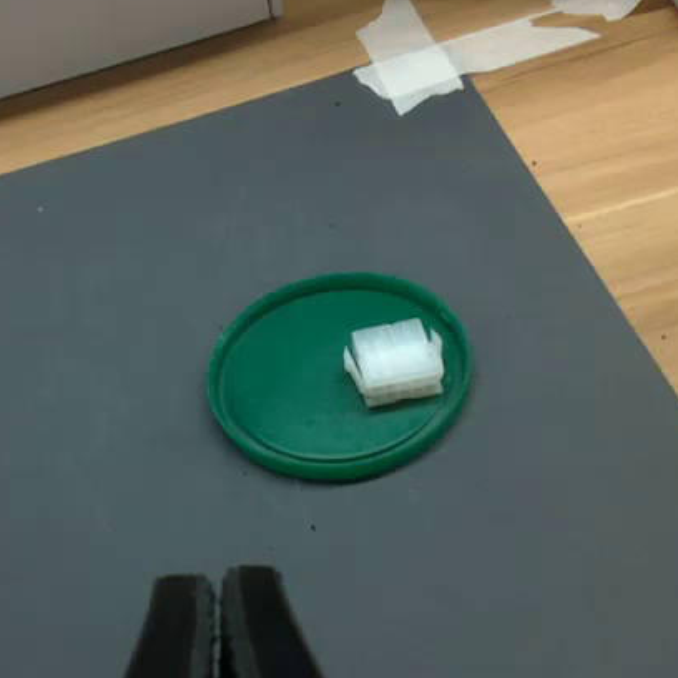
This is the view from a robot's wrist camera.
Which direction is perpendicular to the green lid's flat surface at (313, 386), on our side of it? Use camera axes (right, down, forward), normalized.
x=-0.16, y=-0.68, z=-0.71
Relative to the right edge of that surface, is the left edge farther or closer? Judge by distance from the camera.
Farther
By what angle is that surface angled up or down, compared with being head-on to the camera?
41 deg up
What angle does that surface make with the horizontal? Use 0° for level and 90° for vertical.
1 deg
